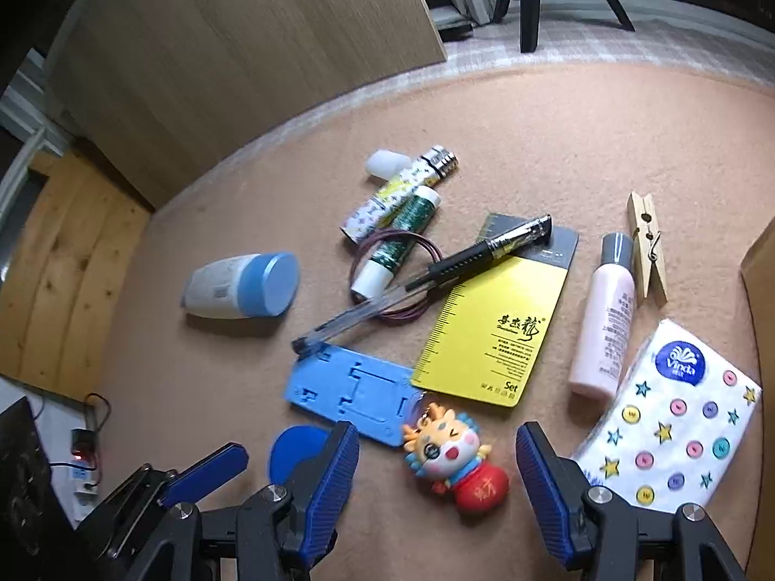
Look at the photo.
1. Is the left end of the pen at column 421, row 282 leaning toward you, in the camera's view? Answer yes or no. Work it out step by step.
Ends: left column 293, row 349; right column 553, row 222
Axis, right to left (right, down, forward): x=-0.87, y=0.44, z=0.23
Result: no
